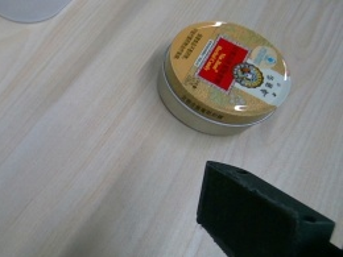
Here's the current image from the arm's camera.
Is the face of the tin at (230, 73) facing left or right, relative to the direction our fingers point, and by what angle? Right by 4 degrees.
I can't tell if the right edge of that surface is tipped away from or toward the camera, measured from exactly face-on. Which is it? Away.
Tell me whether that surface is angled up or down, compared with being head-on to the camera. Up.
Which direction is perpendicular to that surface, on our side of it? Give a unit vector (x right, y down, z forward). (0.36, -0.49, -0.80)
